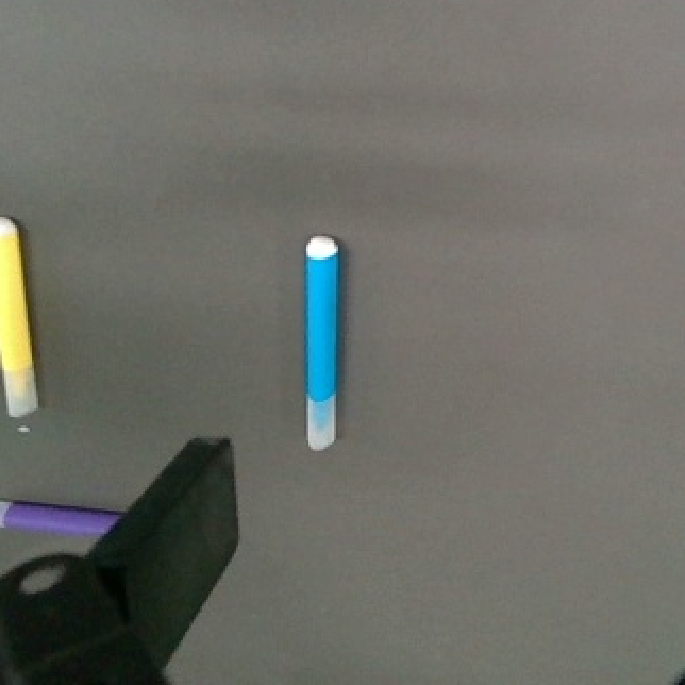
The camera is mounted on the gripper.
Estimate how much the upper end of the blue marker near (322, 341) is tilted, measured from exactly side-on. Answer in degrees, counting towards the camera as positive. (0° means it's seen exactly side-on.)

40

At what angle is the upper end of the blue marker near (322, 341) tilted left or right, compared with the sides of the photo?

1 degree right.

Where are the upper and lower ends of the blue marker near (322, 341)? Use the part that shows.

(323, 237) and (320, 450)

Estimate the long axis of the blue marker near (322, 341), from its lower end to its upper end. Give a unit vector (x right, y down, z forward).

[0.01, -0.77, -0.63]

